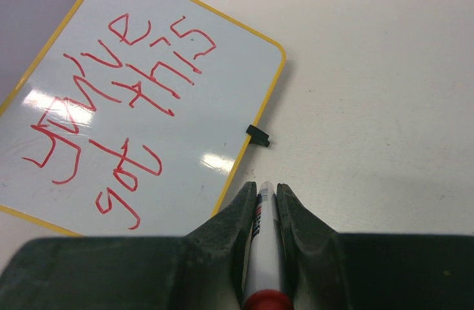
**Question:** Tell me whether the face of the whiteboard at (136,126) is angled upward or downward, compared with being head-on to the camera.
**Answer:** upward

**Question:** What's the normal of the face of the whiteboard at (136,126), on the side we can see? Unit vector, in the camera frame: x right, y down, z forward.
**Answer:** x=0.12, y=-0.16, z=-0.98

